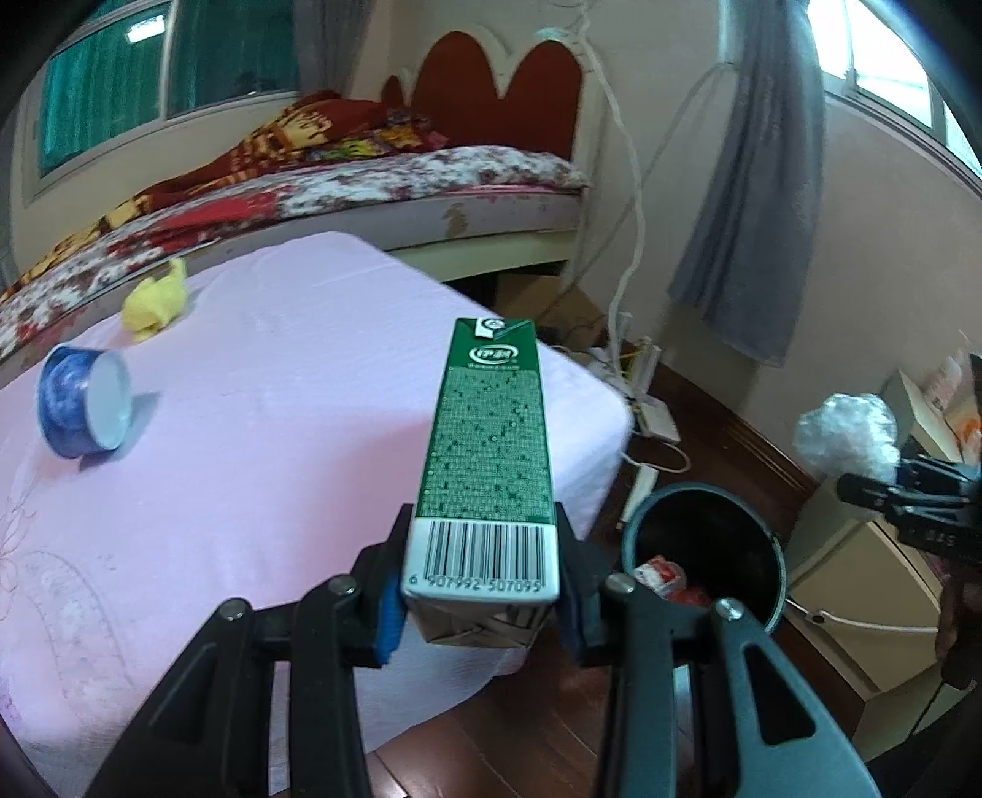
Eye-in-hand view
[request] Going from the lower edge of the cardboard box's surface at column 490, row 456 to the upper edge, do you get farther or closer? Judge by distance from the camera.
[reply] Farther.
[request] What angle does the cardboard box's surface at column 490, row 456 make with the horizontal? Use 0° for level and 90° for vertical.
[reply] 3 degrees.
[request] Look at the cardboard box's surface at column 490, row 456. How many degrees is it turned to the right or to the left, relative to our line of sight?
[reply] 1 degree right.
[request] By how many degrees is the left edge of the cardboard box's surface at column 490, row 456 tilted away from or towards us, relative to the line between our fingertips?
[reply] 1 degree away.
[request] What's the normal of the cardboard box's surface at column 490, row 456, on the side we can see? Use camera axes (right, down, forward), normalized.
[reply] (0.02, -0.75, -0.66)
